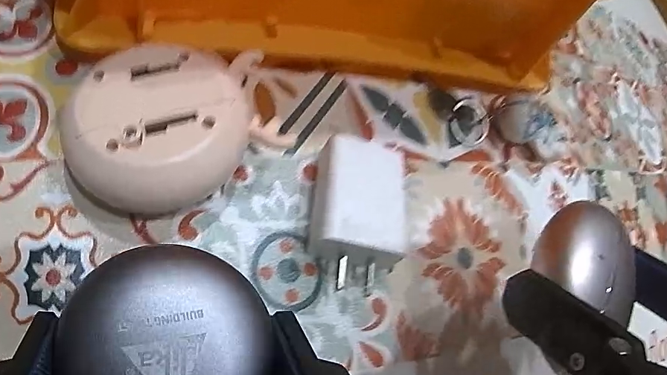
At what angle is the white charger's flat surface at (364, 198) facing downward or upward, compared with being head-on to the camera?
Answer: up by 26 deg
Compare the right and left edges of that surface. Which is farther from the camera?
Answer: right
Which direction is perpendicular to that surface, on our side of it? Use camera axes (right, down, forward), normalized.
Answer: x=0.37, y=-0.42, z=-0.83
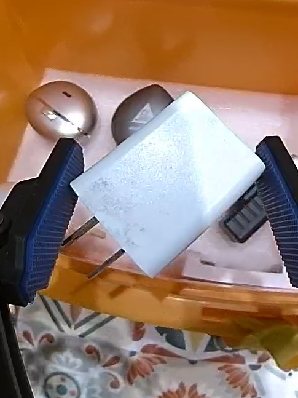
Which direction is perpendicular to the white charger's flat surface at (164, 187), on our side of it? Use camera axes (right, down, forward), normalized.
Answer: x=-0.04, y=-0.11, z=-0.99
